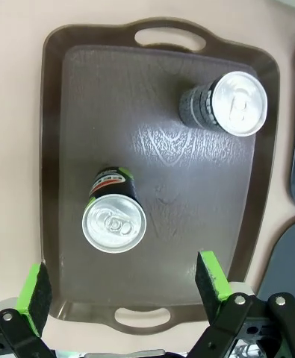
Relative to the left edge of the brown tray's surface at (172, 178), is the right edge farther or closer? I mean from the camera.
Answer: farther
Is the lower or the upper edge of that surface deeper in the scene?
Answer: the lower edge
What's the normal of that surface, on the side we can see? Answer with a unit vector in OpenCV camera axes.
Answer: (0.14, 0.24, -0.96)
